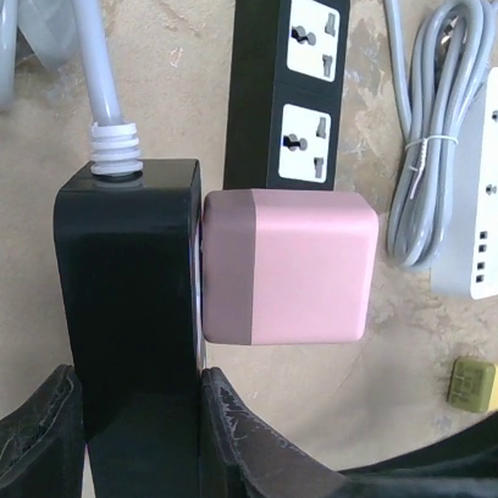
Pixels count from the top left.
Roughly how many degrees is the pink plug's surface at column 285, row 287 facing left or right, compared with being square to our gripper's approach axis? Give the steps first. Normal (right, down, forward): [0.09, 0.25, -0.96]
Fingers: [-0.10, -0.68, 0.72]
Result: Left by 4°.
